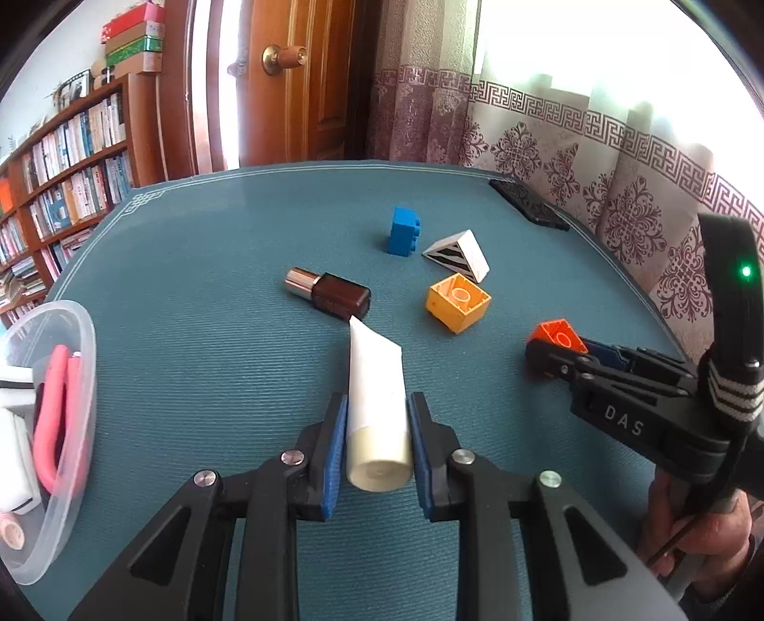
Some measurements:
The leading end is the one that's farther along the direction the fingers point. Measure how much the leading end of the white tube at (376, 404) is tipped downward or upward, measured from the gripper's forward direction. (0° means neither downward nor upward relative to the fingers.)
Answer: upward by 27°
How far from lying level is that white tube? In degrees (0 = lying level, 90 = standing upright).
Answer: 5°
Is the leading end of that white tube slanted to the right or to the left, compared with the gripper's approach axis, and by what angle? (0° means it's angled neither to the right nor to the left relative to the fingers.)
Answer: to the left by 4°
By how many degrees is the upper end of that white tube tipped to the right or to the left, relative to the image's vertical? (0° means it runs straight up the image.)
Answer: to the left by 4°
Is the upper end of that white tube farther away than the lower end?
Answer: yep
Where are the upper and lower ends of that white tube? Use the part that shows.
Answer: (370, 315) and (382, 492)
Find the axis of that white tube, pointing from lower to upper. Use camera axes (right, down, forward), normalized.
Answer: [-0.07, -0.63, 0.77]
